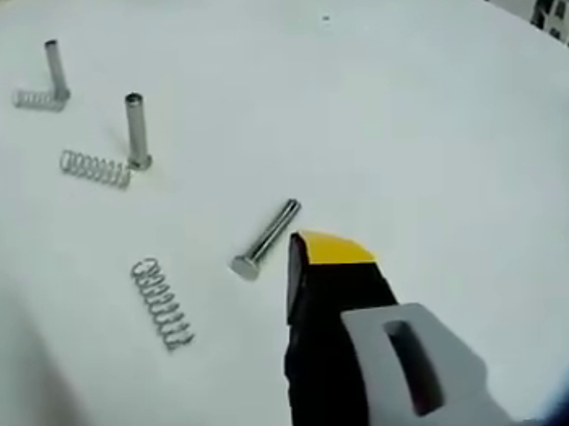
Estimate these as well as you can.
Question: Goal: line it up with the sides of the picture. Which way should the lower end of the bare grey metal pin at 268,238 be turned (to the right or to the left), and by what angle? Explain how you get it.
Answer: Ends: lower 239,275; upper 296,200
Result: turn it to the right by 38 degrees

